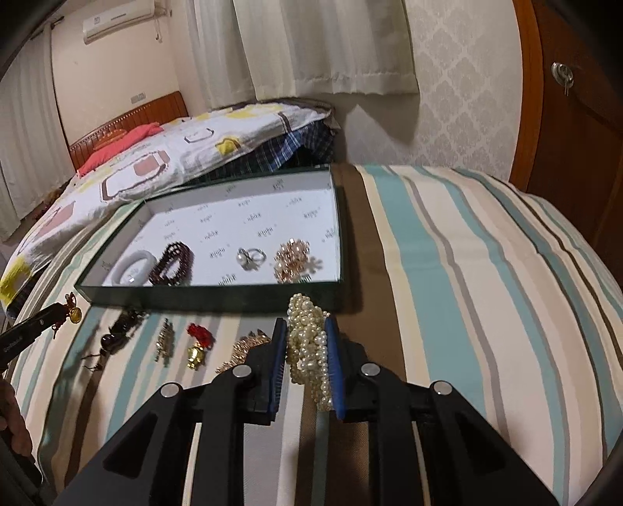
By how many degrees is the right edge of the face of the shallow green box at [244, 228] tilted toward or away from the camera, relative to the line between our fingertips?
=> toward by 7°
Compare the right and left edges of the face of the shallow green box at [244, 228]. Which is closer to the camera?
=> right
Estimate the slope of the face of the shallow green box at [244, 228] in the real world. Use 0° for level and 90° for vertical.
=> 0°
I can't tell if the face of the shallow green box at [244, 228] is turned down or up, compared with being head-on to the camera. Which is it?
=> up
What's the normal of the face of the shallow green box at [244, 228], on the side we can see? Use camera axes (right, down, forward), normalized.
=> (-0.10, -0.75, -0.66)
